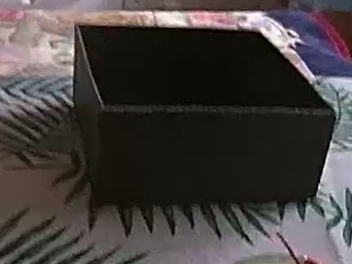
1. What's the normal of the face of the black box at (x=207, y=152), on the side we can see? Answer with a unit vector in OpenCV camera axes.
(0.23, 0.49, -0.84)
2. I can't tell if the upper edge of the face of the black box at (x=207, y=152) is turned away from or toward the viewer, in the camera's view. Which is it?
Toward.
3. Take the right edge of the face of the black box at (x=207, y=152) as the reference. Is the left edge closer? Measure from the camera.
Yep.
